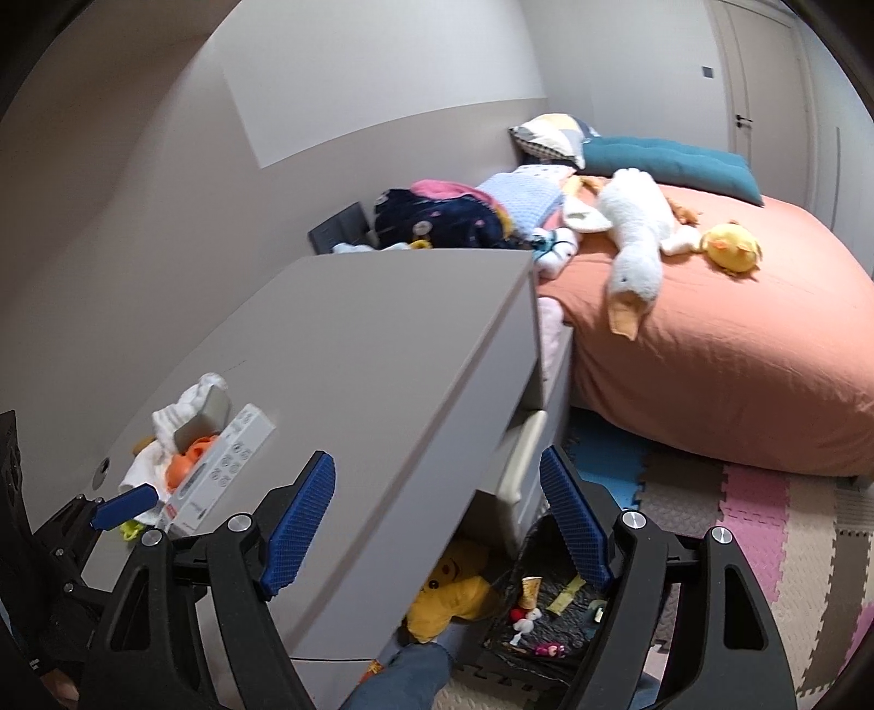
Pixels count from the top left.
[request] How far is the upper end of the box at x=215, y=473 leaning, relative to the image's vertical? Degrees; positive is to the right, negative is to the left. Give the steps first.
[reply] Ends: upper x=264, y=413; lower x=170, y=535
Result: 38
